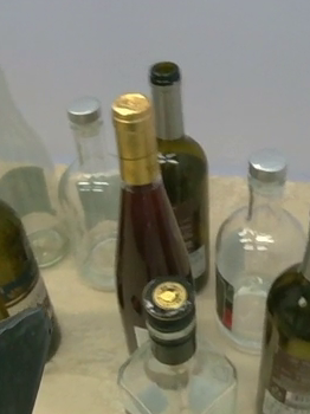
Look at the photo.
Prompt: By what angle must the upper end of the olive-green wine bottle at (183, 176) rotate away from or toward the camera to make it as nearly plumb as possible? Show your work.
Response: Ends: upper (159, 62); lower (208, 288)
Axis, lower to upper (right, down, forward): [-0.21, -0.78, -0.59]
Up: [-0.08, -0.73, -0.68]
Result: turn it 6 degrees toward the camera

